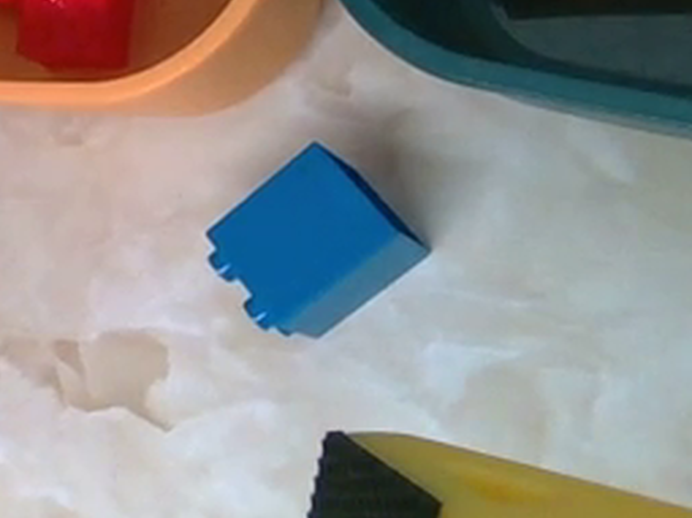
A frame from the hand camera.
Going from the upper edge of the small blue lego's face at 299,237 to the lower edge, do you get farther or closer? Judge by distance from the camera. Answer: closer
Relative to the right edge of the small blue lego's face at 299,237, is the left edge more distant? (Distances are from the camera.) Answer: yes
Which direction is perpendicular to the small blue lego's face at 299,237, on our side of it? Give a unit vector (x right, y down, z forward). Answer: x=-0.27, y=-0.13, z=-0.95
